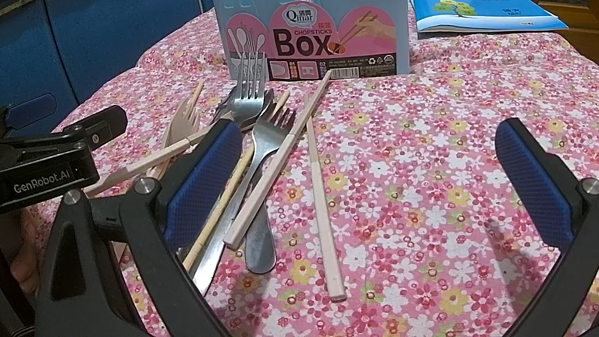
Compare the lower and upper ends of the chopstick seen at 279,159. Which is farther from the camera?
Upper

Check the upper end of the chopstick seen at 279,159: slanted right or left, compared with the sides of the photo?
Right

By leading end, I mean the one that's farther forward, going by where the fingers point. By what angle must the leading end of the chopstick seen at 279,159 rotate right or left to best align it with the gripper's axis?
Turn it 12° left

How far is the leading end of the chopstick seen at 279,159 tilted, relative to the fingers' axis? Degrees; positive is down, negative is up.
-10

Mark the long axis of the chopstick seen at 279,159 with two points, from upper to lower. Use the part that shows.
332,71 and 229,246

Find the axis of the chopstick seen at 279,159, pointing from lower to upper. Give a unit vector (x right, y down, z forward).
[0.37, -0.73, 0.57]

